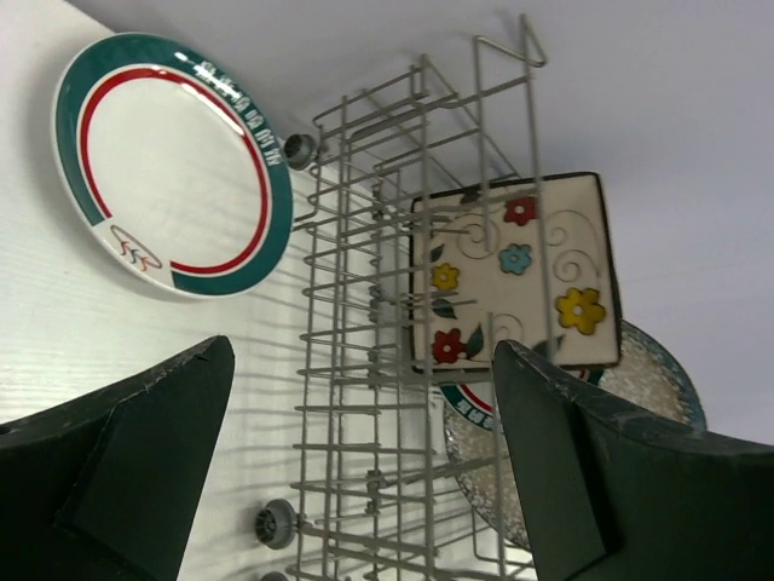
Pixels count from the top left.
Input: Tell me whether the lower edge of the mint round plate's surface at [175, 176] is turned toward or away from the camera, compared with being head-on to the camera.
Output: toward the camera
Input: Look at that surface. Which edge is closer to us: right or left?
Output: the left edge
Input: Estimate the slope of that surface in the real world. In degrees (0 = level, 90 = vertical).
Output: 1°
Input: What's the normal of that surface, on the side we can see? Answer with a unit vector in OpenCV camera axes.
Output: [0.82, -0.18, -0.55]
